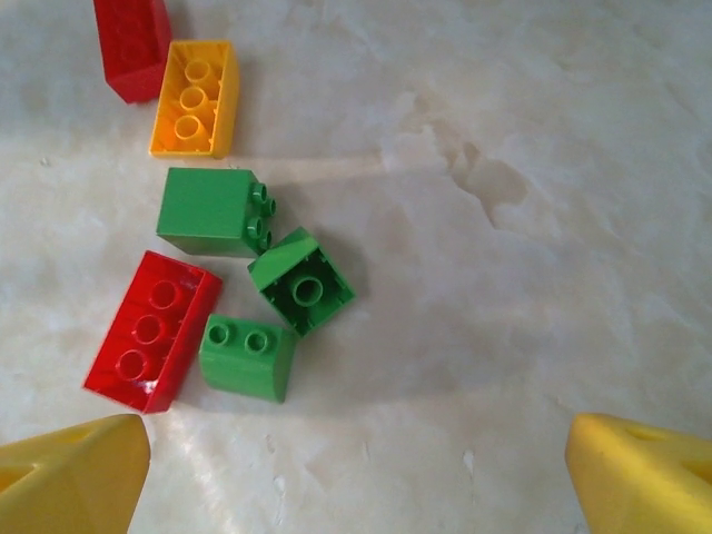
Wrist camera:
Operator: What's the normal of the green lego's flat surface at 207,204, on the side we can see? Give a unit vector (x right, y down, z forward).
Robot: x=-0.09, y=-0.25, z=-0.96
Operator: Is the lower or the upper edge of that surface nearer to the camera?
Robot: the lower edge
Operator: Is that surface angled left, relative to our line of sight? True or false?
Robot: true
